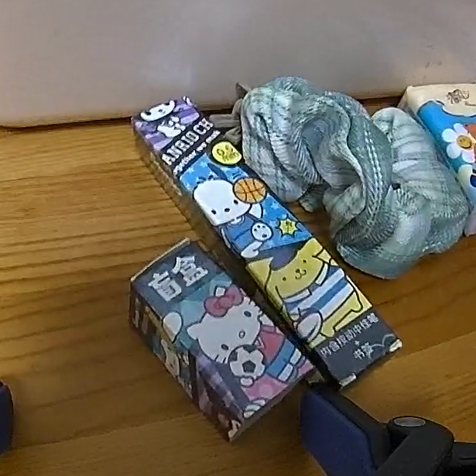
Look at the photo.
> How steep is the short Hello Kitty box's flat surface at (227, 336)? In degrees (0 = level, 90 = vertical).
1°
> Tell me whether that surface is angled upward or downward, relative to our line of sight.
Up
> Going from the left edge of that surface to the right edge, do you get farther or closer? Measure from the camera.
Farther
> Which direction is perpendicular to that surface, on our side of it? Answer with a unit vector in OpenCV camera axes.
x=0.16, y=-0.54, z=-0.83
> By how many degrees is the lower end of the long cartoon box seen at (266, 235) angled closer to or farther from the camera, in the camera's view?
22° closer
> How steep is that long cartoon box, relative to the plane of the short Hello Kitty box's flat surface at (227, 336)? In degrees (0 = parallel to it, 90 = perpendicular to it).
1°
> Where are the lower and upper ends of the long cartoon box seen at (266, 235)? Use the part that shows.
(375, 370) and (151, 103)
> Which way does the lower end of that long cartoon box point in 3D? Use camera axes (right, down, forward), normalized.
x=0.59, y=0.72, z=-0.36
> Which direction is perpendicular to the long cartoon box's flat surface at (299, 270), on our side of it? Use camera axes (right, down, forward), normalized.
x=0.13, y=-0.51, z=-0.85
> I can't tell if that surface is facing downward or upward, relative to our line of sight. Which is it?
Up
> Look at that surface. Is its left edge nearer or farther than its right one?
Nearer
